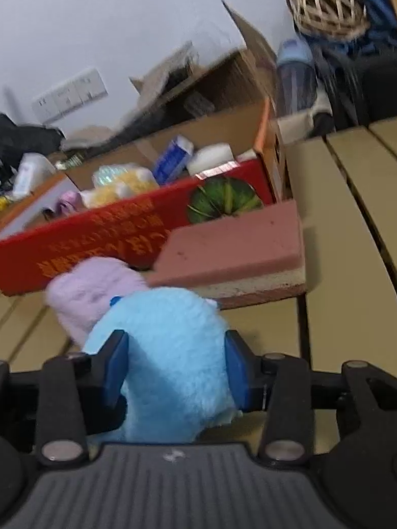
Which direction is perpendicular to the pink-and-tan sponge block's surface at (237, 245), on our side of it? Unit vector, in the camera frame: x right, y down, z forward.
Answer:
(-0.35, -0.78, -0.52)
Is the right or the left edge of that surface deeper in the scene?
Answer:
left
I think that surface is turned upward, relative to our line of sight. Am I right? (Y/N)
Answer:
Y
